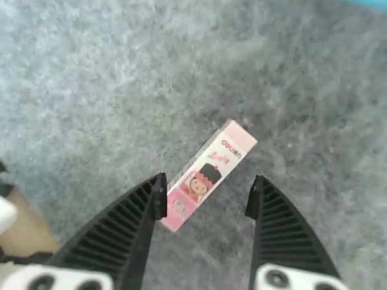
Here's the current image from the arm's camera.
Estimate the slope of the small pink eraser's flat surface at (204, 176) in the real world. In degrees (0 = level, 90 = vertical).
2 degrees.

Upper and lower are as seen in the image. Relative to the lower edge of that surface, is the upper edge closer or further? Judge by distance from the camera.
Closer.

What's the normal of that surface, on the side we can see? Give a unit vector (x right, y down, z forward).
(0.04, 0.11, -0.99)

